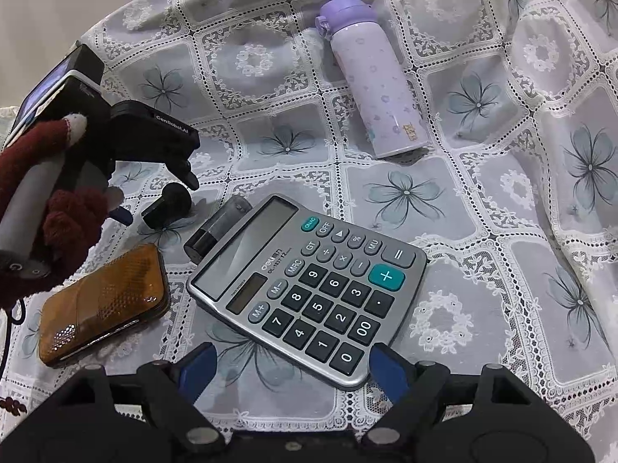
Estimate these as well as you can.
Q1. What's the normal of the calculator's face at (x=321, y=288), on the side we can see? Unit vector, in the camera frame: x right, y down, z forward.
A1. [-0.13, -0.70, -0.70]

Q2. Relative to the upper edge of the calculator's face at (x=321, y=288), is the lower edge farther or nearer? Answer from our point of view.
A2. nearer

